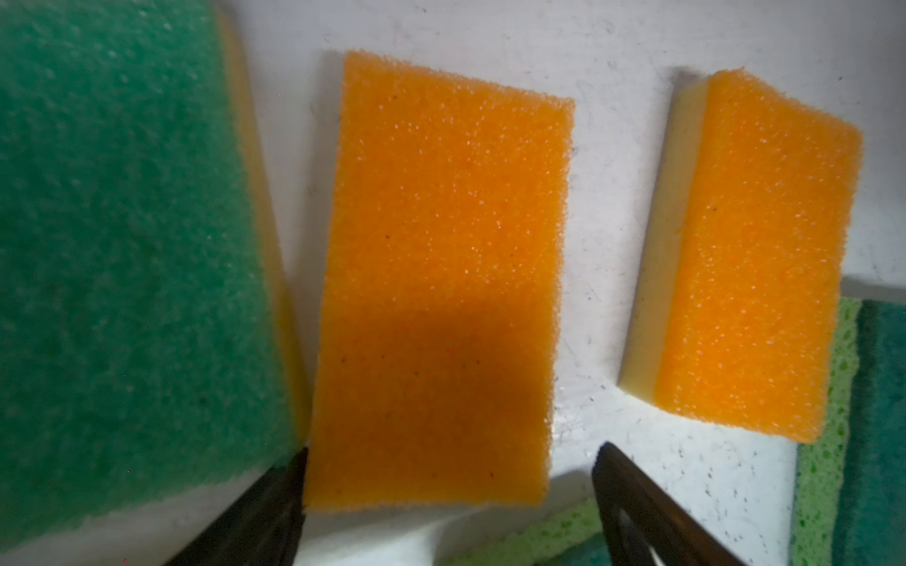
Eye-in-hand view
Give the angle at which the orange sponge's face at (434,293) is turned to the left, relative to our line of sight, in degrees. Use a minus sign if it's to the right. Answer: -10
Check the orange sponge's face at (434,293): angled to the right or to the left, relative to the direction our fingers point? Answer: Right
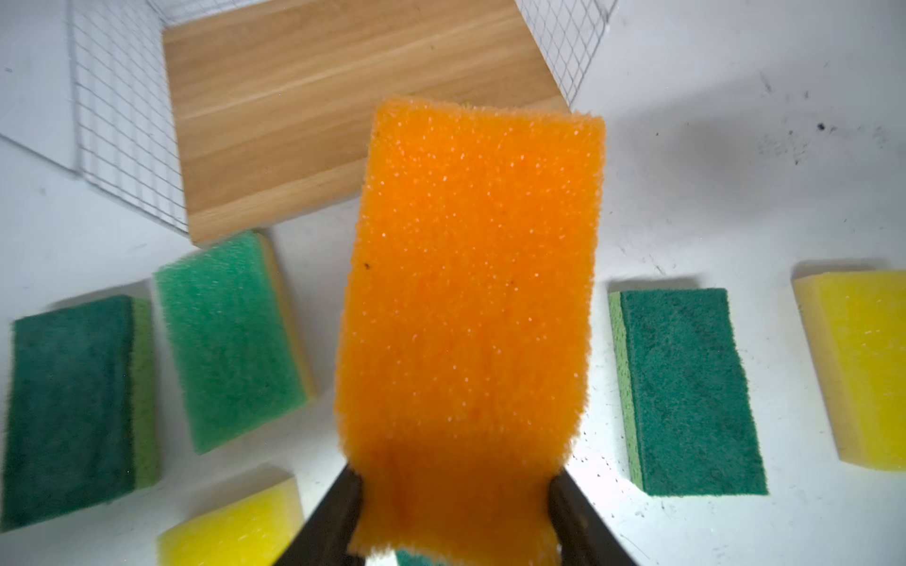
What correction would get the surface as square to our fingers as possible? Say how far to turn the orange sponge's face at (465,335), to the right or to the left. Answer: Turn it right by 1 degree
